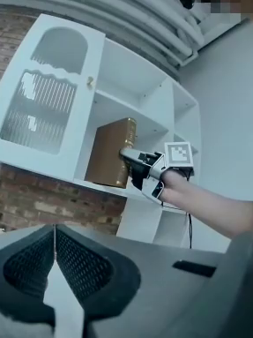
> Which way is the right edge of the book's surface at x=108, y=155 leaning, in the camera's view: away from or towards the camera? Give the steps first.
Normal (right, down, forward): [-0.53, -0.27, -0.80]
Result: Towards.
